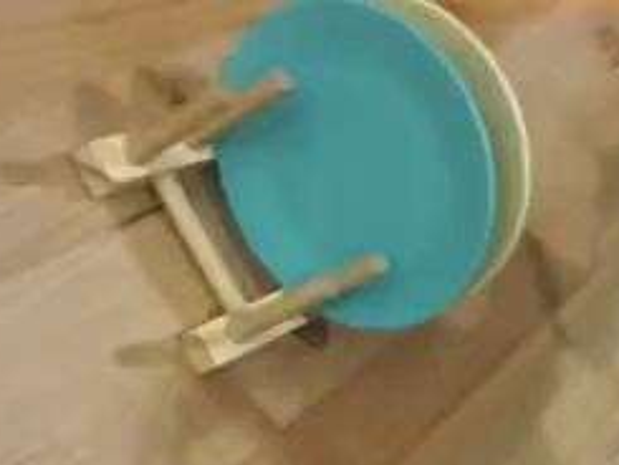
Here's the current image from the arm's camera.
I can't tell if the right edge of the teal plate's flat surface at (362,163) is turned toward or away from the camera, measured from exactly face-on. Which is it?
toward
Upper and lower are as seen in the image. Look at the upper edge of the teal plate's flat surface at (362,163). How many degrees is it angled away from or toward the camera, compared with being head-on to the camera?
9 degrees toward
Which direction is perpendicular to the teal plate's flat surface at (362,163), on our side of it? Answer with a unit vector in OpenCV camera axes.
x=-0.58, y=0.19, z=-0.79
